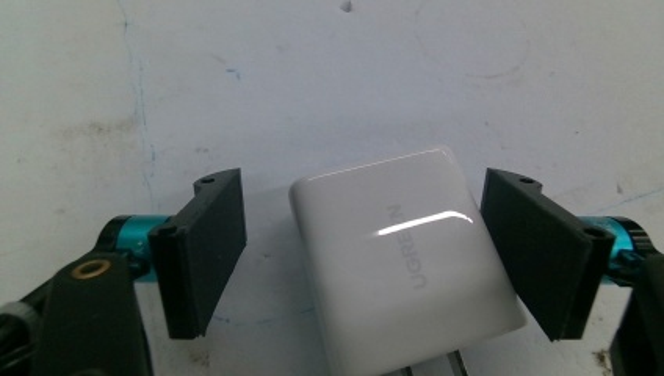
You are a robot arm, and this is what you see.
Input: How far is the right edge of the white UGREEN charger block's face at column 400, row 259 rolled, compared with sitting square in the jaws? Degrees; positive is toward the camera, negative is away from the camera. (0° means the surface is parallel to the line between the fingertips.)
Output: -1
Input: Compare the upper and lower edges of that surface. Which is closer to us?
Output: Lower
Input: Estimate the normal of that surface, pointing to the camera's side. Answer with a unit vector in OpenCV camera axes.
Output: x=0.02, y=-0.36, z=-0.93
